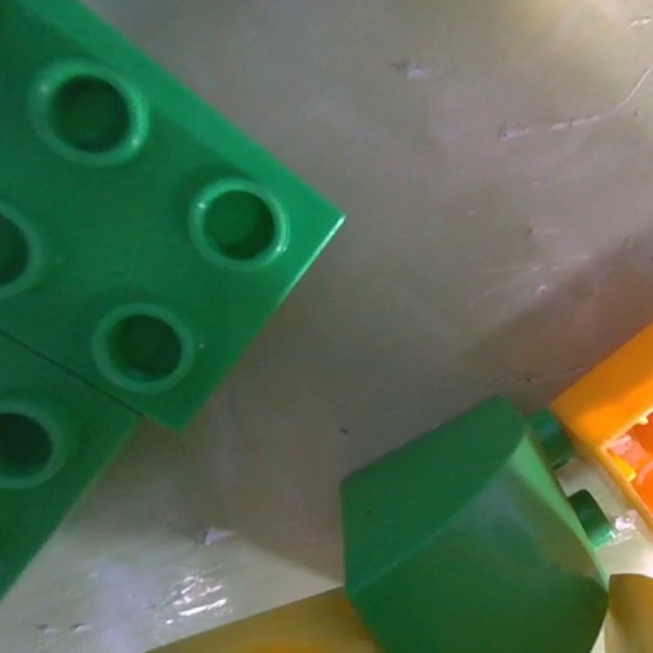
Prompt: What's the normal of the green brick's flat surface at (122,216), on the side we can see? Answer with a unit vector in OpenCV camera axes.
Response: x=-0.03, y=0.16, z=-0.99

